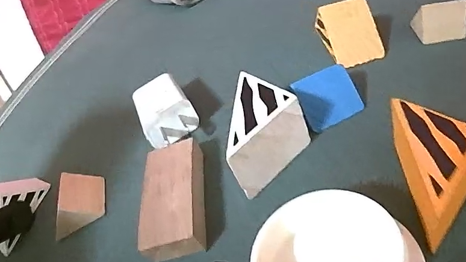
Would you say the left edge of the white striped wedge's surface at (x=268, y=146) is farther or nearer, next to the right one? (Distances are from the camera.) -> Nearer.
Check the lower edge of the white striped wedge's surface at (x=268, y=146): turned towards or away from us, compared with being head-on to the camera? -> Away from us.
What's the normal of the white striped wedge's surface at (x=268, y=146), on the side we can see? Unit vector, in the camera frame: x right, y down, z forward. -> (0.58, 0.36, -0.73)
